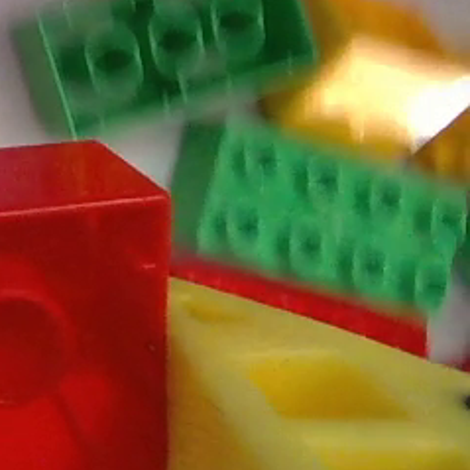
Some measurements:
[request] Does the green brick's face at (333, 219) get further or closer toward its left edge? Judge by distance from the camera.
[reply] Closer
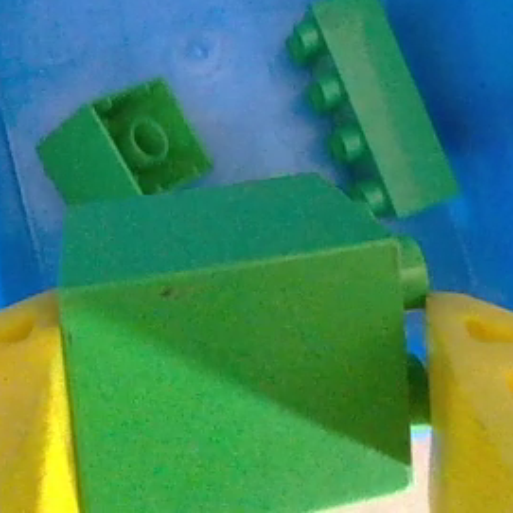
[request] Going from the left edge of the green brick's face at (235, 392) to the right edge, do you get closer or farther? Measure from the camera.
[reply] Farther
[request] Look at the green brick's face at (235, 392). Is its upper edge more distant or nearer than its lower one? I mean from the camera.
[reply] Nearer
